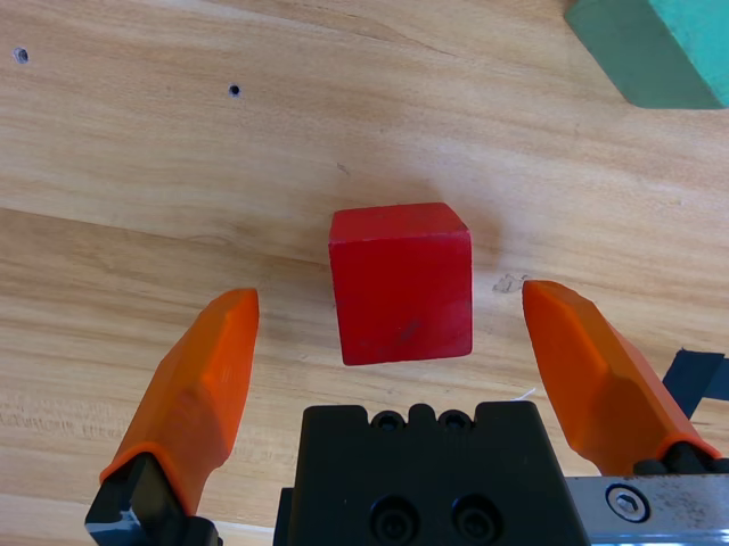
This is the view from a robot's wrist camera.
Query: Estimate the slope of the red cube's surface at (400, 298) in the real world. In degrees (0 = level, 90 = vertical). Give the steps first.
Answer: Normal (right, down, forward): x=0.03, y=0.33, z=-0.94
Up: x=0.02, y=0.35, z=-0.94
Result: 2°.
